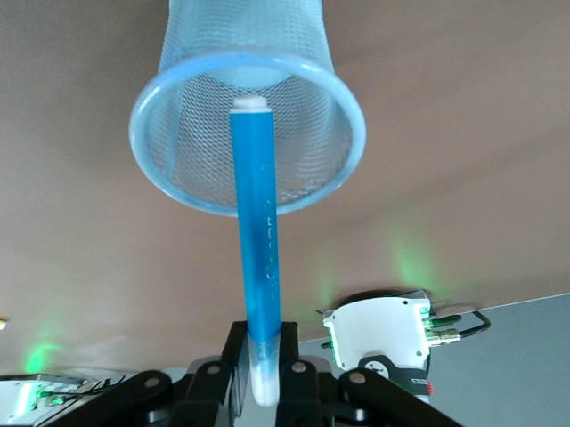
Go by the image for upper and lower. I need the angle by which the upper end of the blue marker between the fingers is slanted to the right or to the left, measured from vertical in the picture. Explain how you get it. Ends: upper x=252, y=96; lower x=266, y=406
Result: 3° left.
